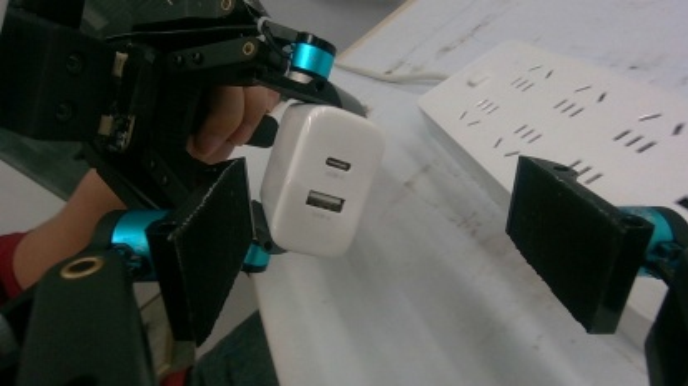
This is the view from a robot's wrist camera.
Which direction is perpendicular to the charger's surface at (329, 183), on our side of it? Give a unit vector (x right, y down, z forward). x=0.17, y=0.24, z=-0.96
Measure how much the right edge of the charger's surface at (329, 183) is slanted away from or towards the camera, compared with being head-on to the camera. 8° away
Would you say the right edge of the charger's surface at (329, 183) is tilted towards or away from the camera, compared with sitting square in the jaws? away
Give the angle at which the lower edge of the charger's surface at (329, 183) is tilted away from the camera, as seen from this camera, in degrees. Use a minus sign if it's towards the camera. 13
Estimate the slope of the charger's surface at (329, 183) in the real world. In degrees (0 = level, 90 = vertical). 73°
